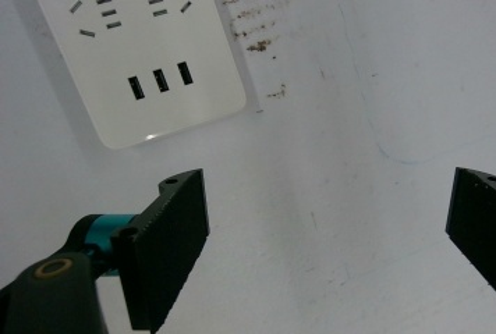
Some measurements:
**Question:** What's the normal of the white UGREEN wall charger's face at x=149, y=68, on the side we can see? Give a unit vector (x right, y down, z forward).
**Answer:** x=0.02, y=0.13, z=-0.99

